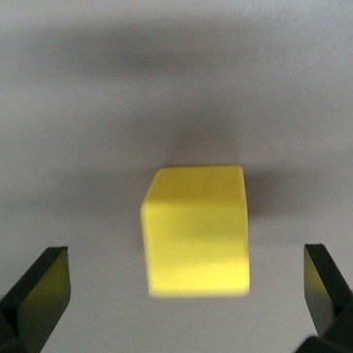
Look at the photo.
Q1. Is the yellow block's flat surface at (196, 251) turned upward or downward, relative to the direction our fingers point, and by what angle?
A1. down by 1 deg

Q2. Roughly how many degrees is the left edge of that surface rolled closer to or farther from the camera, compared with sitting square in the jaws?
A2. farther by 3 deg

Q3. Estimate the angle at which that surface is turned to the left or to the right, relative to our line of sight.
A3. left by 6 deg

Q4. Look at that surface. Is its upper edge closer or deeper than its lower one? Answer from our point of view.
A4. closer

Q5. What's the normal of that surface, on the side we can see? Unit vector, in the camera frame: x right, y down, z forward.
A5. [-0.14, 0.30, -0.94]

